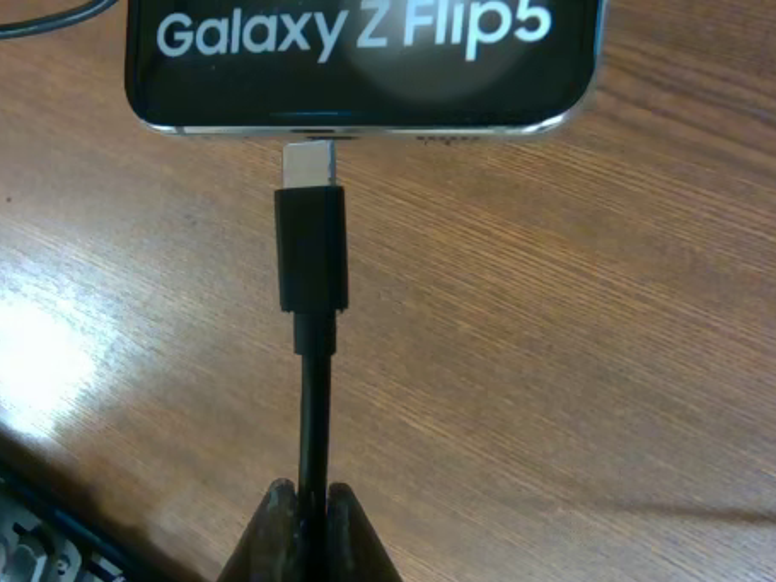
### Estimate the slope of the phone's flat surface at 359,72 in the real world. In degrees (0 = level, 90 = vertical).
5°

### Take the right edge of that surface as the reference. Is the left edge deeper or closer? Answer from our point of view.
deeper

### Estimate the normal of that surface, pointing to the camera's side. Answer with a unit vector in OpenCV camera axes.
(-0.15, 0.04, -0.99)

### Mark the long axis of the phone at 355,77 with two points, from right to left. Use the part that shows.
595,76 and 125,80

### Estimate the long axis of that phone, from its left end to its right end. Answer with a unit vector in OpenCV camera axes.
(0.99, 0.09, -0.14)

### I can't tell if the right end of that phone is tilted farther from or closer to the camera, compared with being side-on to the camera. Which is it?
closer to the camera

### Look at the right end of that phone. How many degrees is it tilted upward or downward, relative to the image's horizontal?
1° upward

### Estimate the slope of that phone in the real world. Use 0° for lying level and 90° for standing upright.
3°

